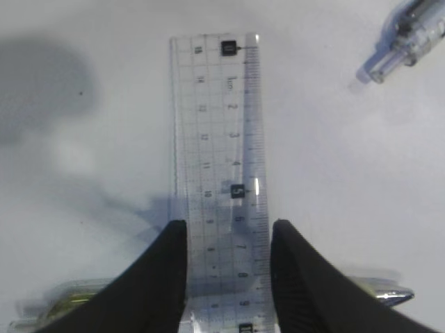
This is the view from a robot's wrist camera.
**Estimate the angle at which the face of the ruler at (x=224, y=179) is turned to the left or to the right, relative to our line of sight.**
Right by 3°.

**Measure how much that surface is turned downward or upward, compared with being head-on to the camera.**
Down by 11°.

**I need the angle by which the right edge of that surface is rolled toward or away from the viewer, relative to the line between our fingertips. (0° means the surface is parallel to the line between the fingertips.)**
Away by 3°.

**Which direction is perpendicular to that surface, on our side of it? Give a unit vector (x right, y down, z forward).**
x=0.05, y=0.15, z=-0.99

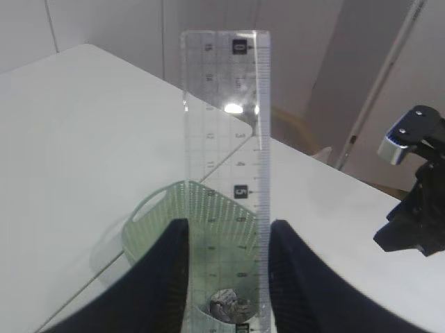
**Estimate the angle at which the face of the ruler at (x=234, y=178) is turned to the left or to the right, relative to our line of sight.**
Right by 5°.

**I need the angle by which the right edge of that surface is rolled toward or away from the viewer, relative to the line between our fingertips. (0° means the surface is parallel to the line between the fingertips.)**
Away by 3°.

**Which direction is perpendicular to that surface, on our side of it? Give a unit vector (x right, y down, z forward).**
x=0.05, y=0.09, z=-1.00

